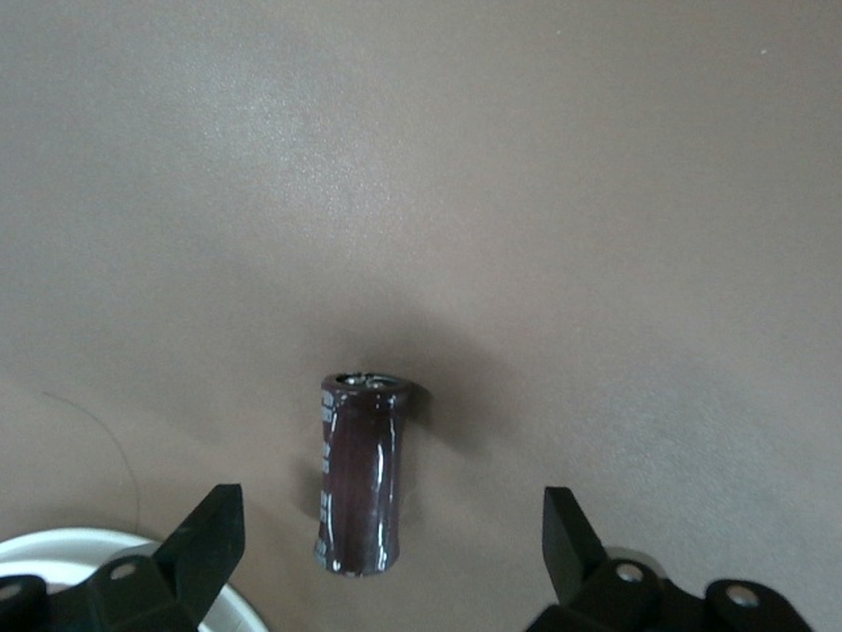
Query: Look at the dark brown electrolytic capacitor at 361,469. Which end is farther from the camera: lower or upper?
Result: the lower end
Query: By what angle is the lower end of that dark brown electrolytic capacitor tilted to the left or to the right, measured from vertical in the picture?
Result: to the left by 2°
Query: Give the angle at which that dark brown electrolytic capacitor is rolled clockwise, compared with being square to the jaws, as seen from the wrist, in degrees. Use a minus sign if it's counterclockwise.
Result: 4
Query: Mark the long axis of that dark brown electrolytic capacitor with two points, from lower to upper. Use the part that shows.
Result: 356,576 and 365,373
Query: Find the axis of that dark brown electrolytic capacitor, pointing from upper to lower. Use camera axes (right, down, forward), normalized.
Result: (-0.05, 1.00, 0.08)
